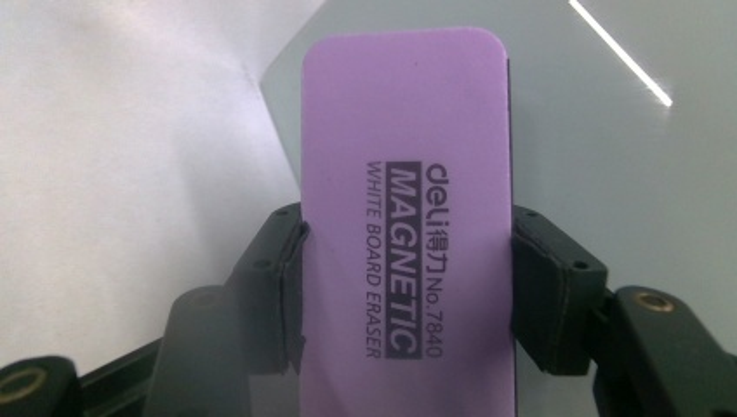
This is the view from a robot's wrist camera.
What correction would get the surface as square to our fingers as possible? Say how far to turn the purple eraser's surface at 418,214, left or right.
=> Turn it right by 8°.
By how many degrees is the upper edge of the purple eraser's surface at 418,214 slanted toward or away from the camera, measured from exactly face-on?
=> Away from the camera by 1°.
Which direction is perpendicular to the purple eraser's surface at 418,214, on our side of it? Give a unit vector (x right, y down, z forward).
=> [-0.12, -0.03, -0.99]
